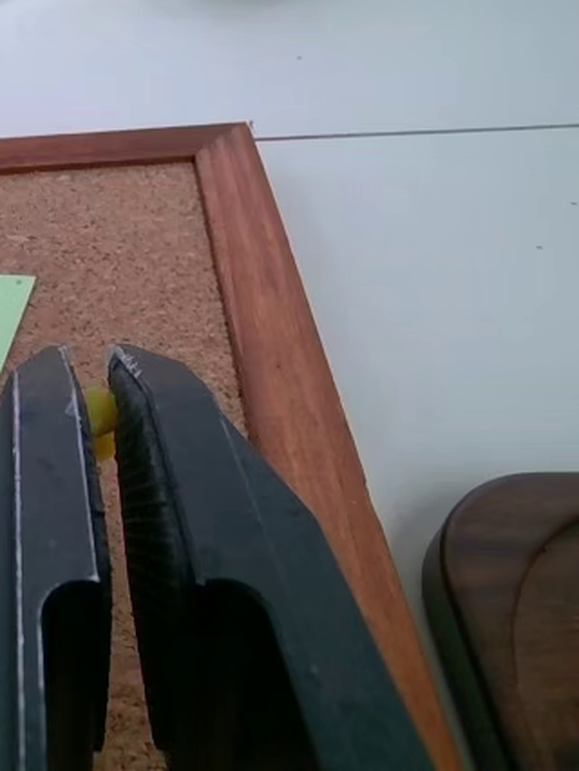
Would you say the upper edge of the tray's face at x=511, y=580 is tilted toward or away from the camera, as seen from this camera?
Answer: away
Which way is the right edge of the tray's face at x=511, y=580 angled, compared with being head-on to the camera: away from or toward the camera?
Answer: away
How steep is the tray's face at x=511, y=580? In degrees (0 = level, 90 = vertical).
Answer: 4°
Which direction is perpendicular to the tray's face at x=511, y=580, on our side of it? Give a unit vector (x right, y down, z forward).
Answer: x=0.21, y=-0.69, z=-0.69
